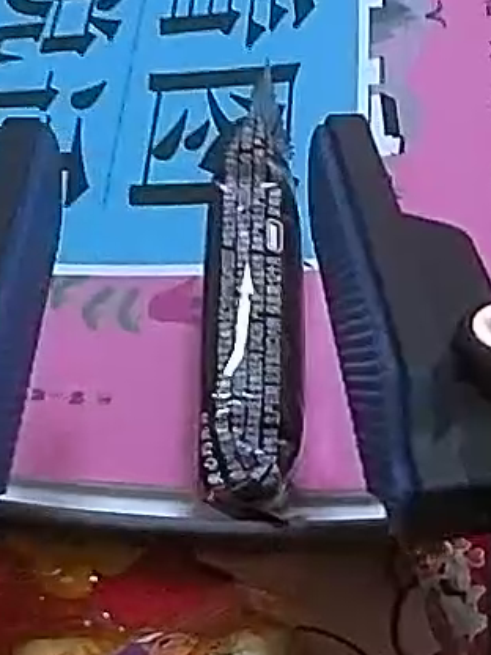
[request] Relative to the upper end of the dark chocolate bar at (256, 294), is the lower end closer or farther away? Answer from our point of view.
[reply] closer
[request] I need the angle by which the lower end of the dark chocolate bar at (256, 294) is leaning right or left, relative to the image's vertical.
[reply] 0°
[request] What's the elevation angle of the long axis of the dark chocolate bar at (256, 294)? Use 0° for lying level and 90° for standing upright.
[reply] 4°
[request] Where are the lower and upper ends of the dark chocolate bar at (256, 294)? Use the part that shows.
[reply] (254, 518) and (255, 68)
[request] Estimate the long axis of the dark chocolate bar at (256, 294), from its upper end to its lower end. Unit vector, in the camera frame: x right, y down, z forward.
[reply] [0.00, 0.96, -0.27]
